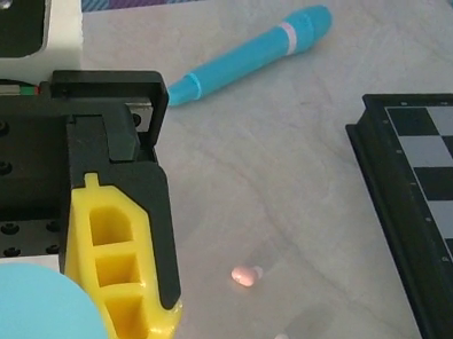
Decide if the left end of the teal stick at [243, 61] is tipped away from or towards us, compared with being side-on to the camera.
towards us

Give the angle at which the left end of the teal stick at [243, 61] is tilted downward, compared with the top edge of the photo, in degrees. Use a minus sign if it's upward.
27

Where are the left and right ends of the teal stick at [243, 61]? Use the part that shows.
[166, 99] and [332, 16]

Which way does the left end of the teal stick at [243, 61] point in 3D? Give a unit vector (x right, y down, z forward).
[-0.75, 0.41, -0.51]

